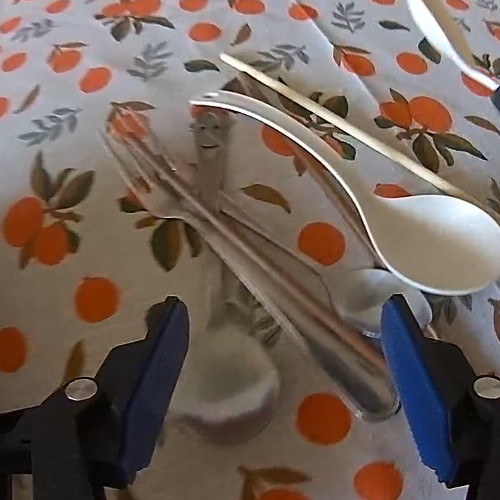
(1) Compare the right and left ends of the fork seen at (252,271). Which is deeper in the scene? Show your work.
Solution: Ends: left (108,129); right (403,403)
Axis, right to left (right, down, forward): [-0.70, -0.65, 0.30]
Result: The left end.
